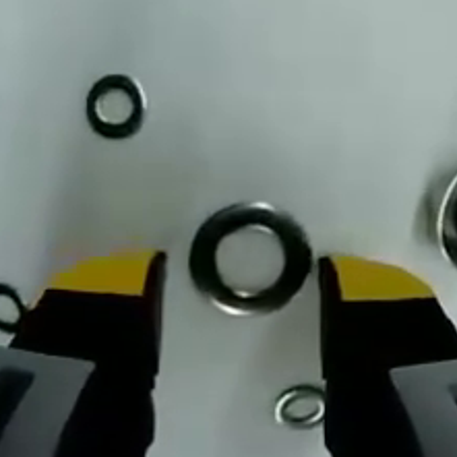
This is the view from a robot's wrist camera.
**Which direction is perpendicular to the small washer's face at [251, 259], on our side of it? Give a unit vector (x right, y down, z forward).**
(0.00, 0.19, -0.98)

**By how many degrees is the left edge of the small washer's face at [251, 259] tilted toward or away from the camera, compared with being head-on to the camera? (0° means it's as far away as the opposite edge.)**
toward the camera by 3 degrees

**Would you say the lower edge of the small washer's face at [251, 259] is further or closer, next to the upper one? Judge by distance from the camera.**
further

